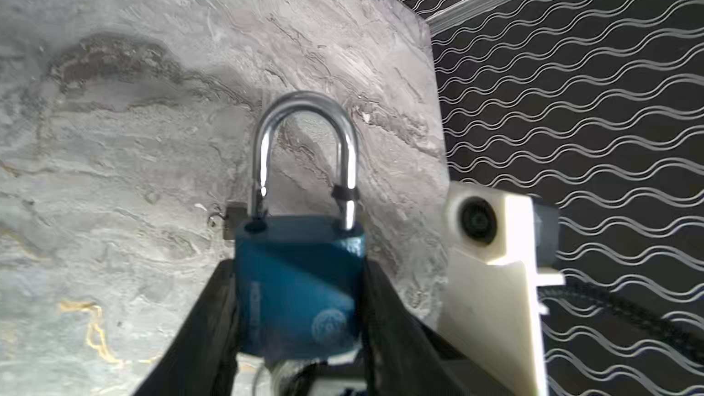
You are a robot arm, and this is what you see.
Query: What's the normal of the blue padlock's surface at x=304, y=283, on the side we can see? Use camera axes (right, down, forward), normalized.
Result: [0.18, 0.23, -0.96]
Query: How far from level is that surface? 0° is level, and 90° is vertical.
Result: 42 degrees.
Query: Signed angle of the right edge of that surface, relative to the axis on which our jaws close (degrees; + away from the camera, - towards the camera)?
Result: 1
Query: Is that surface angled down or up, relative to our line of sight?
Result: Down.
